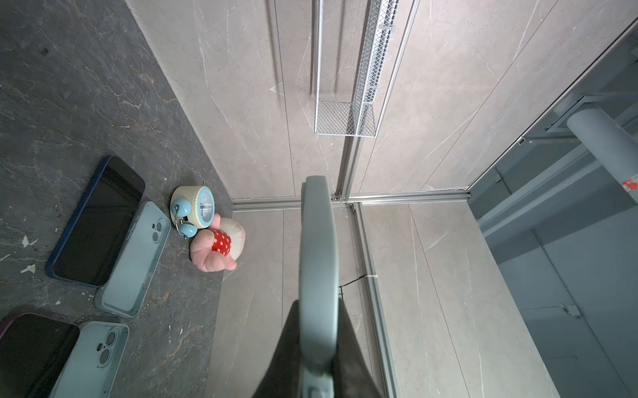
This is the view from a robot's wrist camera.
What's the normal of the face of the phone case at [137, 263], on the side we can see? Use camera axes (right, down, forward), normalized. x=1.00, y=-0.04, z=0.05
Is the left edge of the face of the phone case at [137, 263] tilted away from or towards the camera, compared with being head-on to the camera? Towards
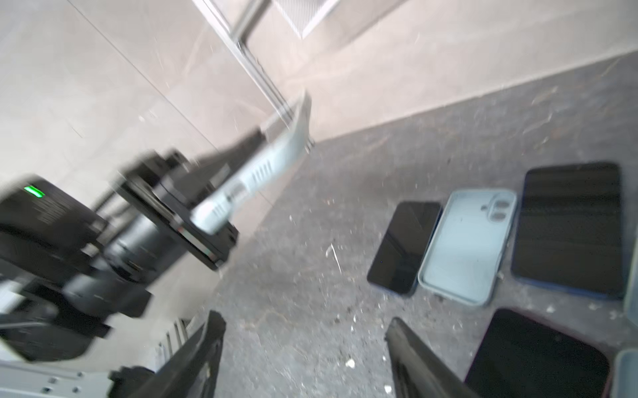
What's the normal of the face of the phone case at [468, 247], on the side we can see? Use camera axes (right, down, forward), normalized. x=-0.58, y=-0.64, z=-0.49
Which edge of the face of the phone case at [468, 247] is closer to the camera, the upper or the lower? Lower
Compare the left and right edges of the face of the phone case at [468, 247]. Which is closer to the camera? Right
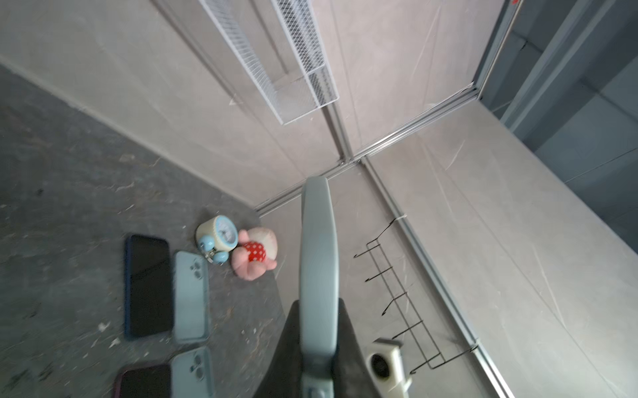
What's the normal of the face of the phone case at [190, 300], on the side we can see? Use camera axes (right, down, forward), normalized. x=0.88, y=-0.45, z=-0.13
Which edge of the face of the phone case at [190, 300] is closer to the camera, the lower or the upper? Lower
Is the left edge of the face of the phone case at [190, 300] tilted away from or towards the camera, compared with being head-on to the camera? Towards
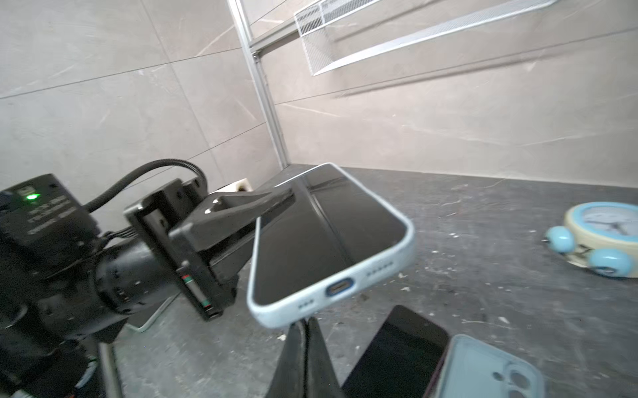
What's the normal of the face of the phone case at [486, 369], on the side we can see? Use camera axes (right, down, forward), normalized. x=-0.27, y=-0.84, z=-0.47
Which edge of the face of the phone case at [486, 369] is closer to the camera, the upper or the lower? Lower
